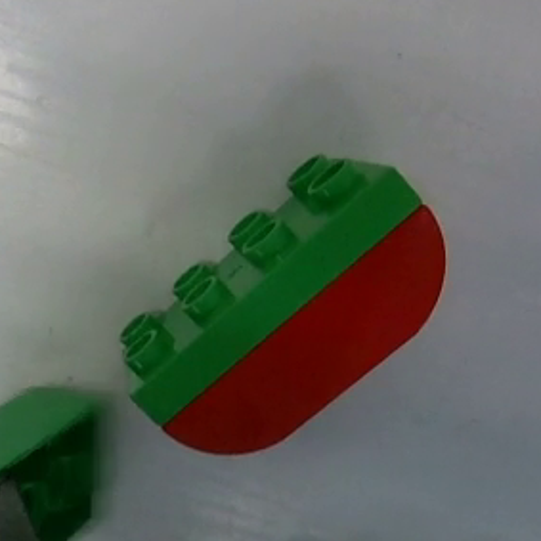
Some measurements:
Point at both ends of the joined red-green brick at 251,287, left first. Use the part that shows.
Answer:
131,396 and 388,162
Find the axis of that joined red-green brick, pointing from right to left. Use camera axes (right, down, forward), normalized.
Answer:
x=-0.73, y=0.68, z=-0.07
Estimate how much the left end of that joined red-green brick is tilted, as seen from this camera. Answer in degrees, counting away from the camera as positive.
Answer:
-3
